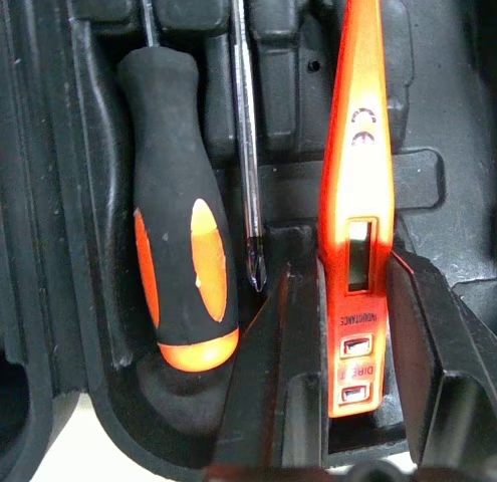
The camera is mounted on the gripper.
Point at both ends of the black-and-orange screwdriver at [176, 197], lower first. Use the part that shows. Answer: [203, 370] and [147, 0]
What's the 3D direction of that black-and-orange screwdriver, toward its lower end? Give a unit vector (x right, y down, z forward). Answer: x=0.14, y=0.99, z=0.05
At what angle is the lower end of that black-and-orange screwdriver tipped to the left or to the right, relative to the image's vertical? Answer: To the right by 9 degrees.
